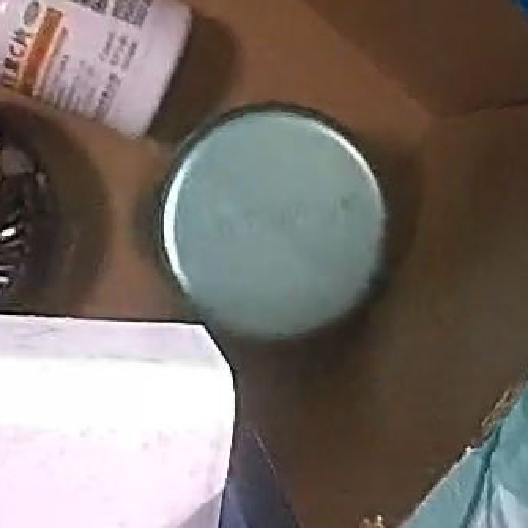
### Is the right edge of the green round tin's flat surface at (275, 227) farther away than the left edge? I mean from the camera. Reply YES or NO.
YES

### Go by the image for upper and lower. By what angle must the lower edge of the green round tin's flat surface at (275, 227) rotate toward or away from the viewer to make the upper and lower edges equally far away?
Turn it toward the viewer by 2°

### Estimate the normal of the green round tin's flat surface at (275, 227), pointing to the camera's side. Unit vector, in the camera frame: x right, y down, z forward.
x=0.20, y=0.07, z=-0.98

